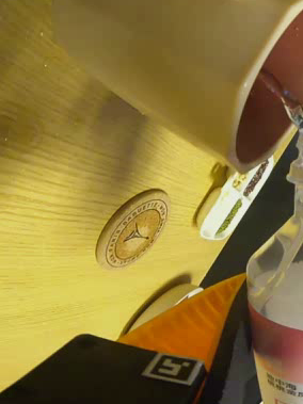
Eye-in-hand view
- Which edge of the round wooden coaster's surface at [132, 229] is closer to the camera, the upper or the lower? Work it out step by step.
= Normal (right, down, forward): [0.72, 0.47, -0.51]
Result: the upper edge
